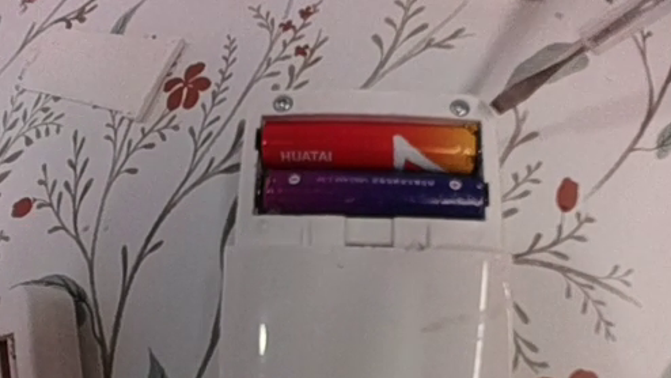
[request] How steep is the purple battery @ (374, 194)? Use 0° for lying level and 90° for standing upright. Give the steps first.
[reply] Ends: right (487, 201); left (261, 192)
Axis, left to right (right, down, forward): (1.00, 0.03, -0.08)
Up: (-0.15, -0.31, -0.94)
Result: 4 deg
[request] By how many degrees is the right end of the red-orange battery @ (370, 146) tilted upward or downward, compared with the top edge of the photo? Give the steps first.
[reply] Ends: right (479, 152); left (261, 145)
Result: Down by 2 deg
